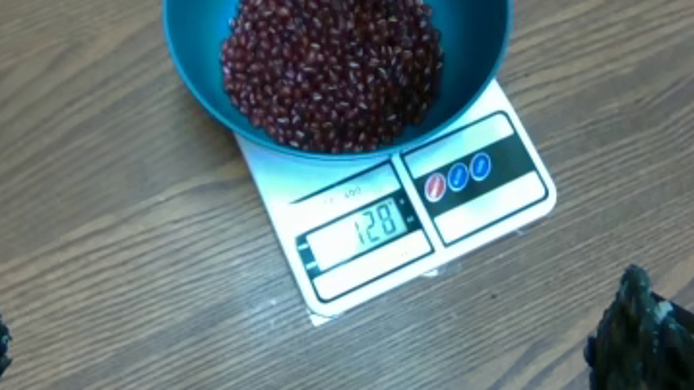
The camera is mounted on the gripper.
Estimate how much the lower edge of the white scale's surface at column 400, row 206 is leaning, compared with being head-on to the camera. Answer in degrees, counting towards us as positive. 8
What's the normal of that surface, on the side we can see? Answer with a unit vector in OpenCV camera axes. (0.07, -0.15, -0.99)
